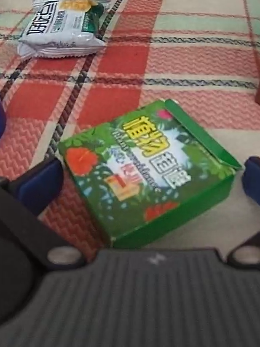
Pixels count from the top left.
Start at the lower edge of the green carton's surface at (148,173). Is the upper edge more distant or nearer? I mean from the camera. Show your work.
Normal (right, down, forward): [-0.05, -0.59, -0.81]
Result: More distant.

